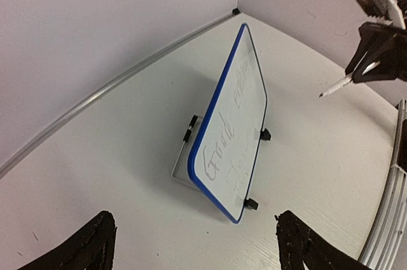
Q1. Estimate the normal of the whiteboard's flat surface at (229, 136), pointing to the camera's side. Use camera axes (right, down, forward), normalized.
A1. [0.88, 0.07, -0.46]

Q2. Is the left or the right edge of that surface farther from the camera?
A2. Right

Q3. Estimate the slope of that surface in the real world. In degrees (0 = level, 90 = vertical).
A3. 66 deg

